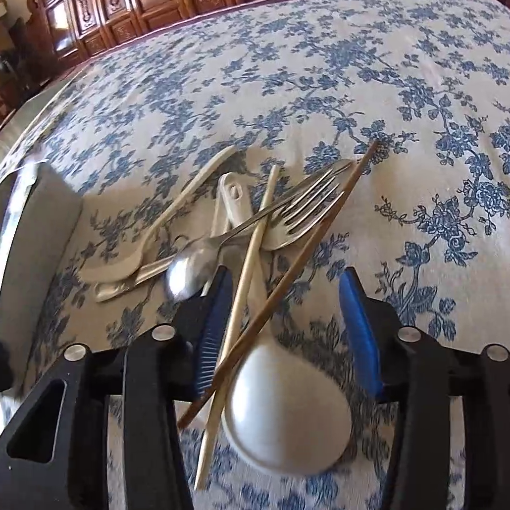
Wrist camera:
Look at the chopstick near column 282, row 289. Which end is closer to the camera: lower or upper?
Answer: Lower
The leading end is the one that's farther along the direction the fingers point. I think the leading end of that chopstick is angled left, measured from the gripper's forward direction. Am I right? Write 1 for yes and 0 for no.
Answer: 0
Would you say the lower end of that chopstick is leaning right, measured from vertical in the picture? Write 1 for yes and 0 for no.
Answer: 0
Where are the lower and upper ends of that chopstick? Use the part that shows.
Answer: column 180, row 430 and column 376, row 140
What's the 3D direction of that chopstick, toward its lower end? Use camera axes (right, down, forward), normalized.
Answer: [-0.56, 0.72, -0.41]
